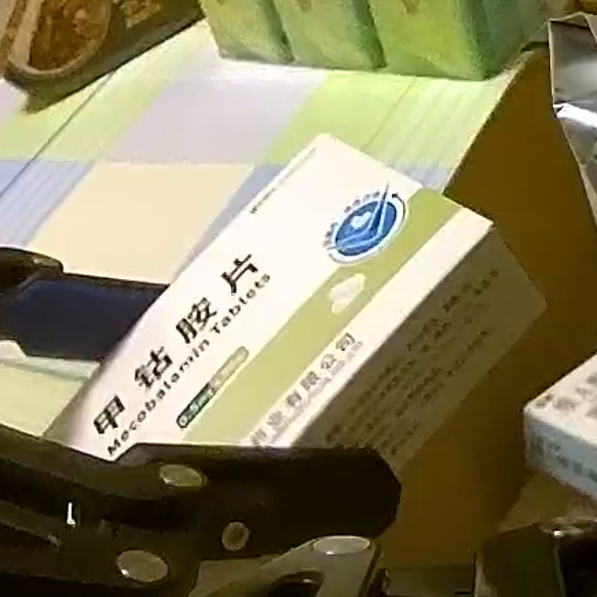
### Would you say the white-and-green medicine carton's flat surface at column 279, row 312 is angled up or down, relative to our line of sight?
Up

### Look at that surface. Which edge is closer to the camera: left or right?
Right

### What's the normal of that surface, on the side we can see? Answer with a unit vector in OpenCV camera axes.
[-0.56, -0.60, -0.58]

